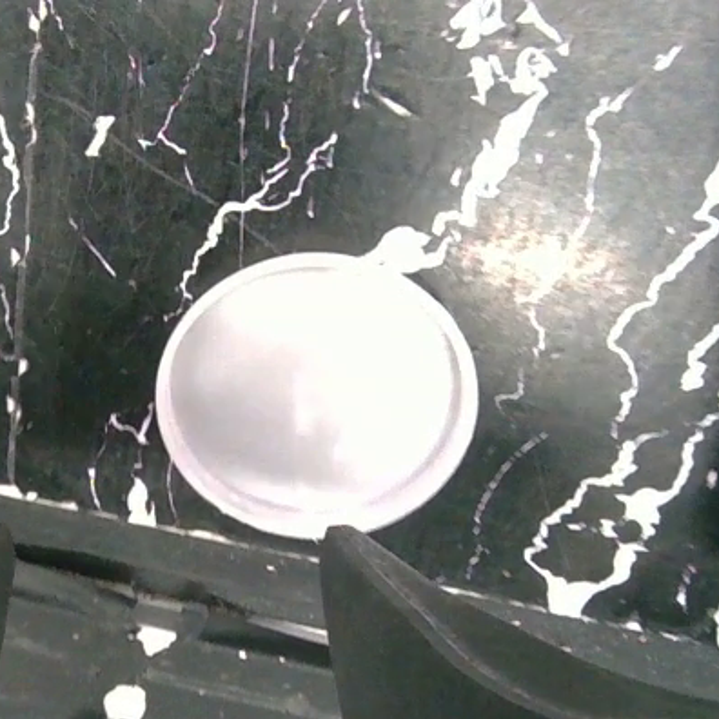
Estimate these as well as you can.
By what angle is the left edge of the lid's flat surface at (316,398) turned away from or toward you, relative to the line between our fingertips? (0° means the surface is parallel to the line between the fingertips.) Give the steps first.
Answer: Normal (right, down, forward): x=0.03, y=0.41, z=-0.91
Line between the fingertips: x=0.97, y=0.02, z=0.23
Result: away from me by 10°
